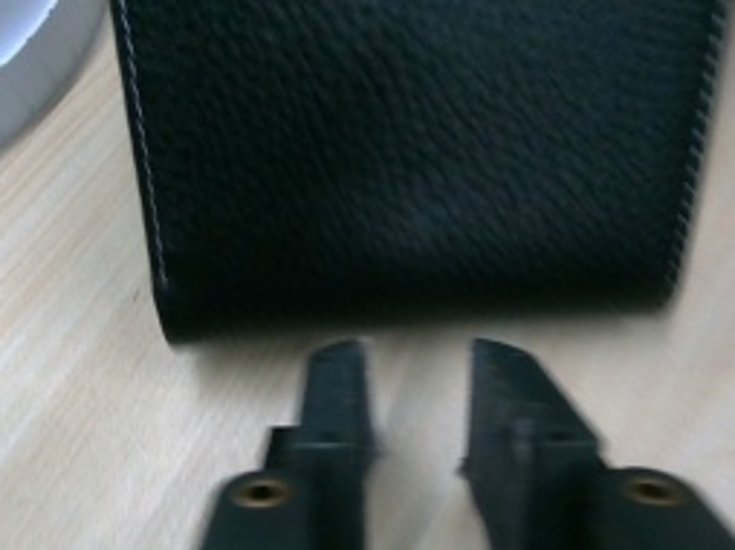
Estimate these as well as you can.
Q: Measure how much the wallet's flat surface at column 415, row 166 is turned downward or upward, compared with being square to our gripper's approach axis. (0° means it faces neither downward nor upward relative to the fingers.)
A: 0°
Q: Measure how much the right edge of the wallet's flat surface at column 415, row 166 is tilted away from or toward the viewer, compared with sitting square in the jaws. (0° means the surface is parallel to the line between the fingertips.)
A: away by 4°
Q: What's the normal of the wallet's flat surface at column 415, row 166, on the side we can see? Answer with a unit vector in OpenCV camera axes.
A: (0.07, 0.20, -0.98)
